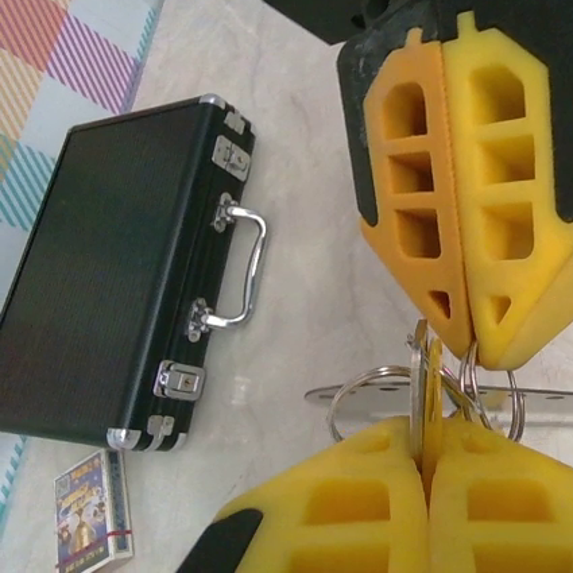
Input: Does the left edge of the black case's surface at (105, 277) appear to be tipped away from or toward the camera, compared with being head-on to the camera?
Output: away from the camera
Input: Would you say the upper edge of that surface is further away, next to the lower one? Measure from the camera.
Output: yep
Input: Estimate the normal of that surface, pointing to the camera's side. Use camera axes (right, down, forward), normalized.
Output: x=-0.59, y=-0.29, z=-0.75
